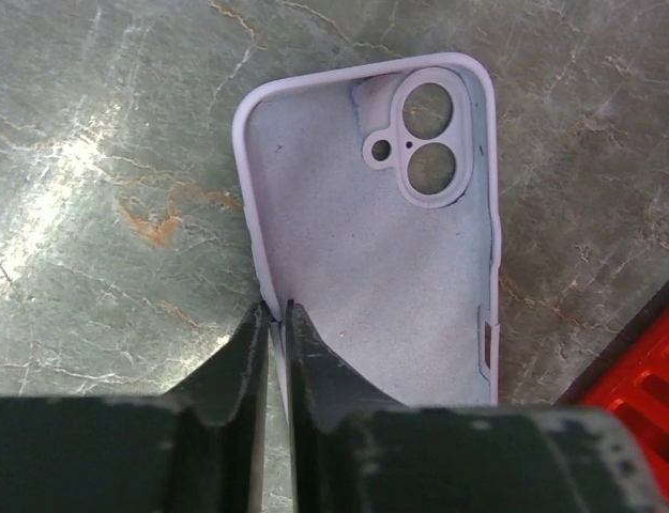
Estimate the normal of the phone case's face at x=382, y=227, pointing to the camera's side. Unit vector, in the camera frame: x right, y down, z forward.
x=0.24, y=0.31, z=-0.92
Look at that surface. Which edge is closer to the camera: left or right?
the left edge
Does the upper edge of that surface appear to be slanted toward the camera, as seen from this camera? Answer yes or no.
yes
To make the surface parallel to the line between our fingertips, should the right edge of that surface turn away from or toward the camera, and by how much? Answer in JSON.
{"turn": "toward", "degrees": 7}
